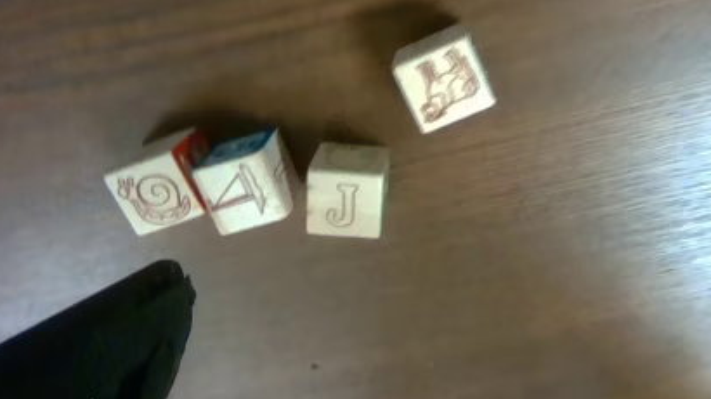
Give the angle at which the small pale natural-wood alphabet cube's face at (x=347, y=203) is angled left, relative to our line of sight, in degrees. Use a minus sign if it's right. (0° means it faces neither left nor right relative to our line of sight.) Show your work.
Normal (right, down, forward): [-0.12, 0.48, -0.87]
Result: 9

